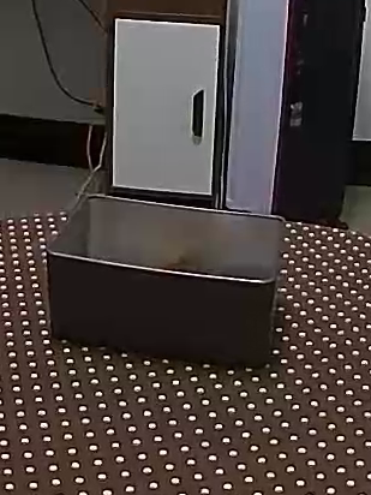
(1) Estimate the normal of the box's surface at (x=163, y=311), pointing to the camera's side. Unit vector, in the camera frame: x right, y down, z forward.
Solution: (-0.18, 0.49, -0.86)
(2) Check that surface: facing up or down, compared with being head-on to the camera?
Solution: Down.
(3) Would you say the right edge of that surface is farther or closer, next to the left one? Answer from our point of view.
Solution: Closer.
